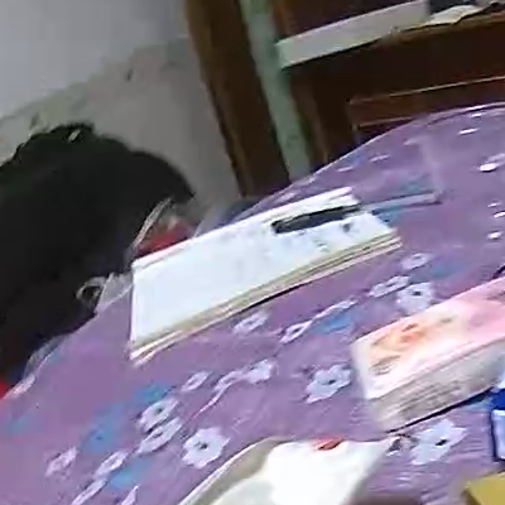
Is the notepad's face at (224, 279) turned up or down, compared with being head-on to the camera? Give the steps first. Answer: Normal (right, down, forward): [-0.31, -0.91, -0.29]
Result: up
